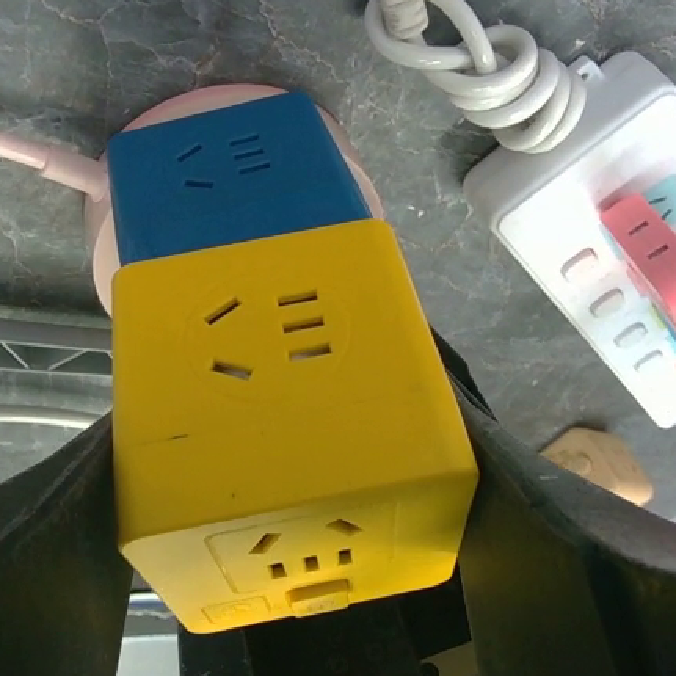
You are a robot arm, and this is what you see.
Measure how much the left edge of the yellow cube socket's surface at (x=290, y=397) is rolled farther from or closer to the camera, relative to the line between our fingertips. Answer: farther from the camera by 3°
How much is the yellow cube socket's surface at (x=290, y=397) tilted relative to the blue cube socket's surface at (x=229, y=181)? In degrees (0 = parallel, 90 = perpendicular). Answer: 5°
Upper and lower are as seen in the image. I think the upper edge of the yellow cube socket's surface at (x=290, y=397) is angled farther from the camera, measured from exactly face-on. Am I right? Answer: yes
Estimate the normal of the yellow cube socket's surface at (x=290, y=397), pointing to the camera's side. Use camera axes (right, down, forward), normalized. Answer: x=-0.02, y=-0.52, z=-0.85
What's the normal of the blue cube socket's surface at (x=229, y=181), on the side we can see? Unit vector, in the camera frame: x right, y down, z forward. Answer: x=-0.02, y=-0.59, z=-0.81
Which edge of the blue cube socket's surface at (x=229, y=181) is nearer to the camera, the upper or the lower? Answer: the lower edge
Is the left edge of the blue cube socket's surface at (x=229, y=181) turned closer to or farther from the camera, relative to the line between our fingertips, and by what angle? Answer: farther from the camera by 3°
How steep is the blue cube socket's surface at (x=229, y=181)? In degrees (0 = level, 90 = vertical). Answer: 88°
